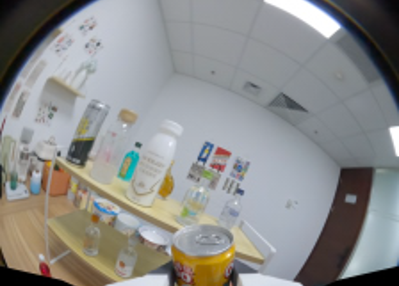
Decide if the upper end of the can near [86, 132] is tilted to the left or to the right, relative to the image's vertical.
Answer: To the right
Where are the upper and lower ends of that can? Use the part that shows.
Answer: [101, 102] and [75, 163]
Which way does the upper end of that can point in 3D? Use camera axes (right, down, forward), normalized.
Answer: [0.41, -0.89, 0.21]
